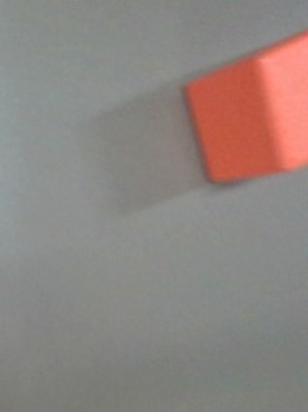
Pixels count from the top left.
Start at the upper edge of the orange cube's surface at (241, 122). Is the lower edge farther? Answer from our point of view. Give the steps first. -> Normal (right, down, forward): [-0.77, 0.36, -0.52]
Result: yes
